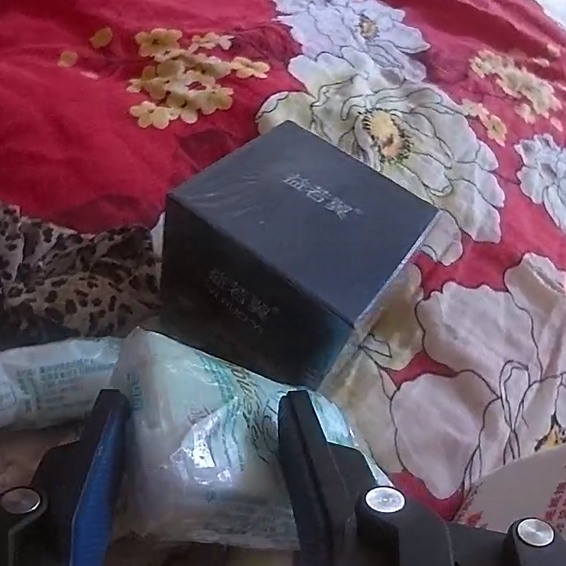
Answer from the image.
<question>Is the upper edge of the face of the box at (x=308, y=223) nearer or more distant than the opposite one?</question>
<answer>more distant</answer>
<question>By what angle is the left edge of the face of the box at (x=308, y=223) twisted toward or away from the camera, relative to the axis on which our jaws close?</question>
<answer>6° toward the camera</answer>
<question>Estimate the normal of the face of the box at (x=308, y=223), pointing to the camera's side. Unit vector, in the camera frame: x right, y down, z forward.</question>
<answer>x=0.21, y=-0.62, z=-0.76</answer>
